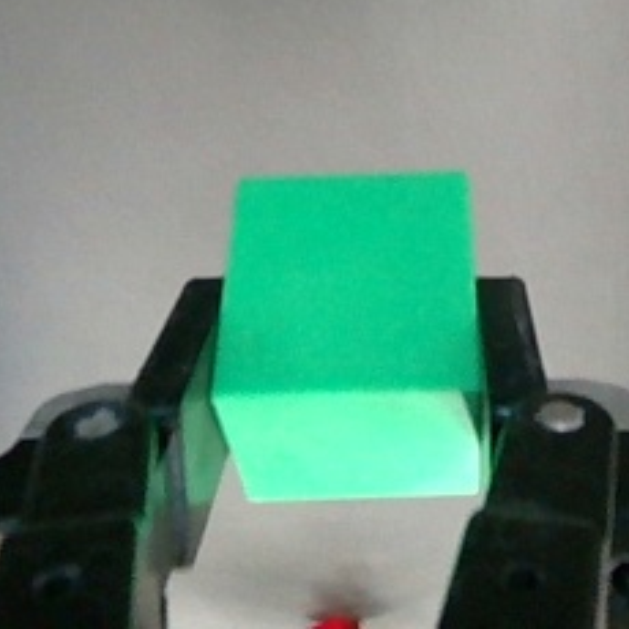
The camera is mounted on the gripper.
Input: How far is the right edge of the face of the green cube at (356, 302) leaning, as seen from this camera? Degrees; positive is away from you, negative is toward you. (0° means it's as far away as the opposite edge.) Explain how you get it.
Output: Normal (right, down, forward): [-0.07, -0.52, -0.85]
Result: -3
